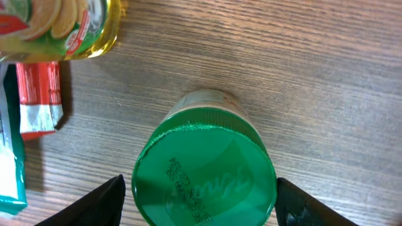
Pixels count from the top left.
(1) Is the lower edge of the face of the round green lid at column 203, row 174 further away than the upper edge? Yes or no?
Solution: yes
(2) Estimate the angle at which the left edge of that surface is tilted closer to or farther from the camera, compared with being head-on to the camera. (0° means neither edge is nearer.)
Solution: 1° farther from the camera
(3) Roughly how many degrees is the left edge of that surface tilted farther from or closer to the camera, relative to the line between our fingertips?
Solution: 1° farther from the camera
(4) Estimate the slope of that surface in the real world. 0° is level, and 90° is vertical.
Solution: 5°
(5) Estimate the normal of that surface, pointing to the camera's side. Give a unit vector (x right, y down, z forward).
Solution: (-0.02, 0.21, -0.98)
